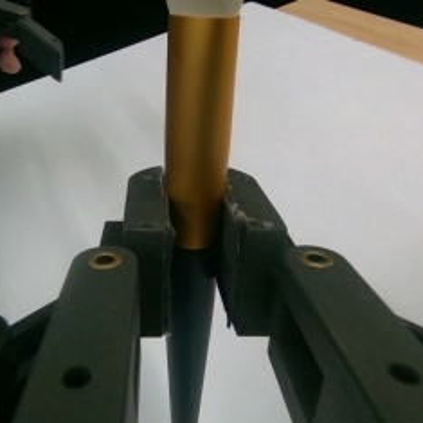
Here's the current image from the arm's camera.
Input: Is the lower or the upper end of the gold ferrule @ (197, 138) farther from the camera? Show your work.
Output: Ends: upper (205, 16); lower (190, 247)
Axis, lower to upper (right, down, forward): [0.08, -0.91, -0.40]
Result: lower
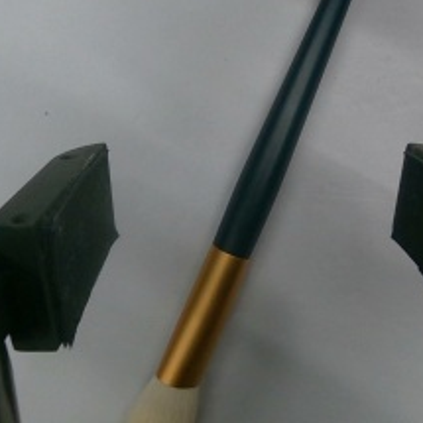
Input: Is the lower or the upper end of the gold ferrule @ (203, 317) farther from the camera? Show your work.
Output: Ends: upper (230, 252); lower (174, 388)
Axis, lower to upper (right, down, forward): [0.37, -0.91, -0.16]
Result: lower
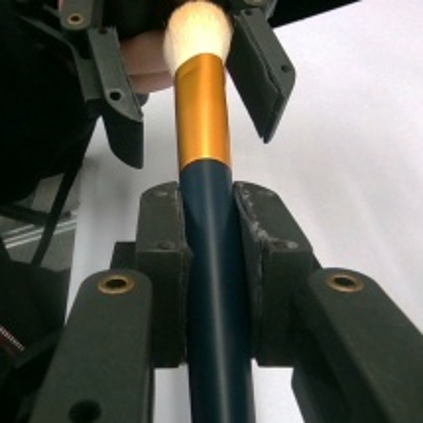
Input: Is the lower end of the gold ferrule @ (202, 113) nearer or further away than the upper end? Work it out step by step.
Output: Ends: lower (206, 168); upper (197, 54)
Axis, upper to lower (right, down, forward): [0.07, 0.95, -0.32]
Result: nearer
